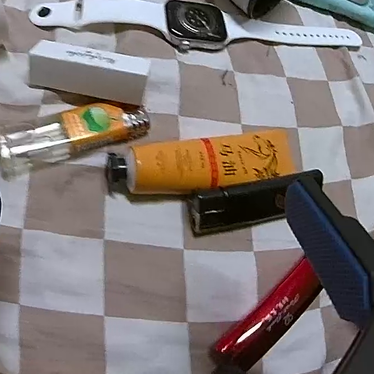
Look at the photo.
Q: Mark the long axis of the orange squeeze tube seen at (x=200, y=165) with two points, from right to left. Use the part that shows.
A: (x=293, y=148) and (x=106, y=176)
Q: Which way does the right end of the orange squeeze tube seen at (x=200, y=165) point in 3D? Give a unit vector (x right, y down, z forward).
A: x=0.89, y=-0.14, z=0.43
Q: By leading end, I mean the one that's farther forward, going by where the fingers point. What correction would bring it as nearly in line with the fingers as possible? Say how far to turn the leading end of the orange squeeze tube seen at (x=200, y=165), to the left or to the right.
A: turn it left by 71 degrees
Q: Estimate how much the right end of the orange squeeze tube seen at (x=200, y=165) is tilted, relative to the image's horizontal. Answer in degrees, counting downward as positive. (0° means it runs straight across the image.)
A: -8
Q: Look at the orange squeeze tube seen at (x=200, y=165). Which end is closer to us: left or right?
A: left
